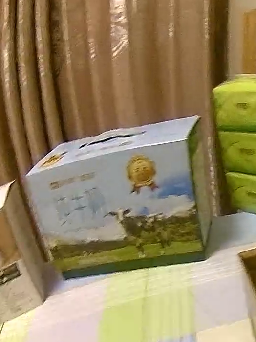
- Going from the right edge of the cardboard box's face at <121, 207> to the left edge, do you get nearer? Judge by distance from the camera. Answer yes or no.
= no
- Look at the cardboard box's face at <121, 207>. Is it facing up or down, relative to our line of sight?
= down
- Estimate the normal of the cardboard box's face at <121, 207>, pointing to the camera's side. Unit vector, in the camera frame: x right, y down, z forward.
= [-0.29, 0.35, -0.89]
